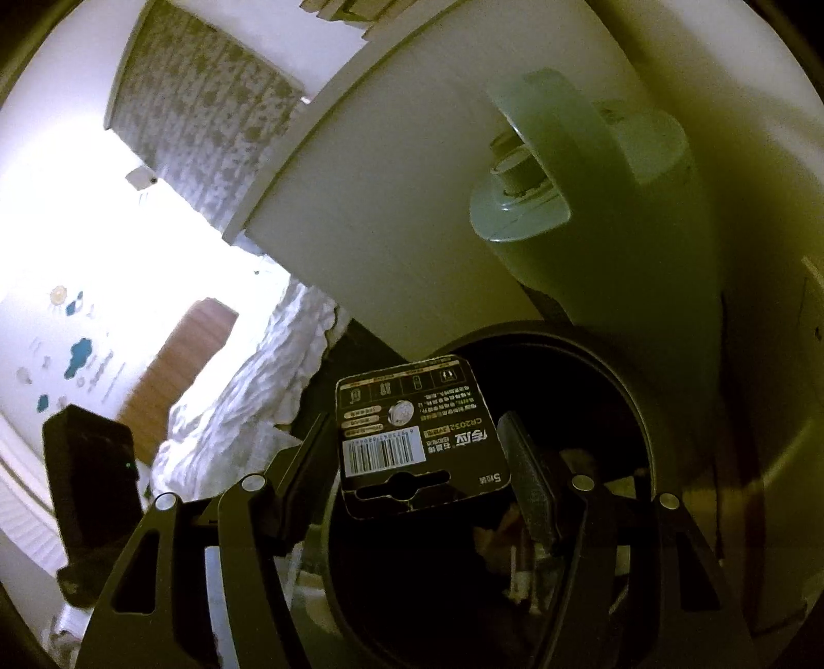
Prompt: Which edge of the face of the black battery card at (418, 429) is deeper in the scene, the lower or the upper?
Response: Upper.

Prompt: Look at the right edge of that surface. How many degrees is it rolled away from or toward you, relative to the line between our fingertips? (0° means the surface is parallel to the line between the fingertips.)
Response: Toward by 4 degrees.

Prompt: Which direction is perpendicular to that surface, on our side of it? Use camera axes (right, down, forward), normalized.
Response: [-0.07, -0.74, -0.67]

